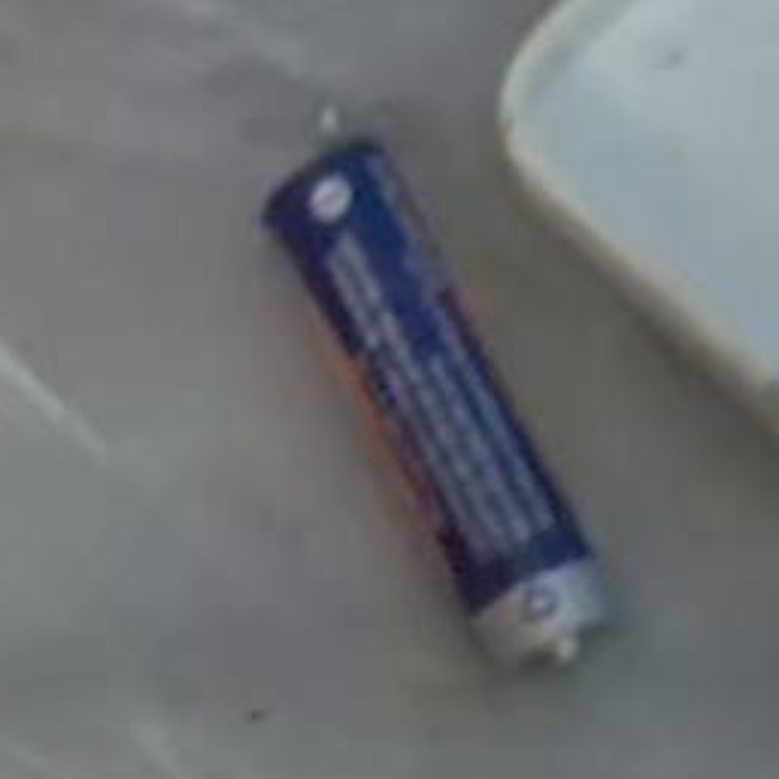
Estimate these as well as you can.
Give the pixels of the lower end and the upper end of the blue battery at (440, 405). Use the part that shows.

(563, 662) and (318, 151)

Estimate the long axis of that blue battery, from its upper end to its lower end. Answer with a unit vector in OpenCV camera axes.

(0.44, 0.87, -0.22)

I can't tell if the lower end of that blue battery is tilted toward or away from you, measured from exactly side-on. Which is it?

toward

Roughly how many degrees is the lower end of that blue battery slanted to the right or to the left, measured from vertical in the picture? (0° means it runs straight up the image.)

right by 26°

